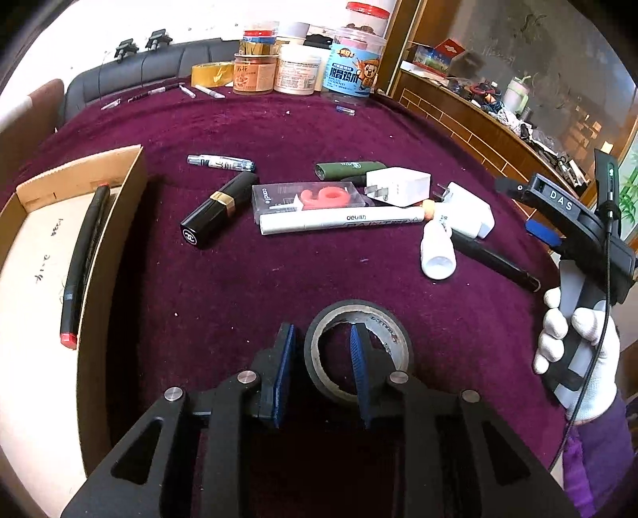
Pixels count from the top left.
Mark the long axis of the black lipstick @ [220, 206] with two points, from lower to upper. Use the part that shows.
[187, 241] and [255, 173]
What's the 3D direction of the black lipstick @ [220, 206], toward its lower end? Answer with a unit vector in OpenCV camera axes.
(-0.37, 0.71, -0.60)
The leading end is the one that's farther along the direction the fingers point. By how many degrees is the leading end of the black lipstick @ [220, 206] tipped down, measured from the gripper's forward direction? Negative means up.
-37
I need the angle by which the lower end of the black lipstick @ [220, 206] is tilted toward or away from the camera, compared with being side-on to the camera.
34 deg toward
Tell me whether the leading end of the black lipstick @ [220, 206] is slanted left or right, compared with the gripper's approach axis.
right
